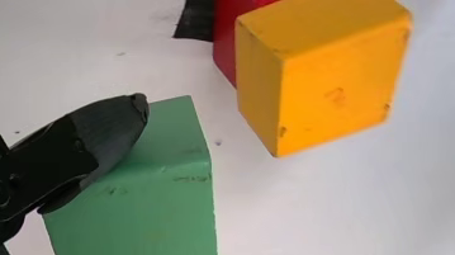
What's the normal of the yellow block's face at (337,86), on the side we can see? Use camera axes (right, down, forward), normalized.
x=0.36, y=0.50, z=-0.79
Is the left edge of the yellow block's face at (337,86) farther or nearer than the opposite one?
Nearer
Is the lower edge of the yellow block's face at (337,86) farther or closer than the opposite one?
Farther
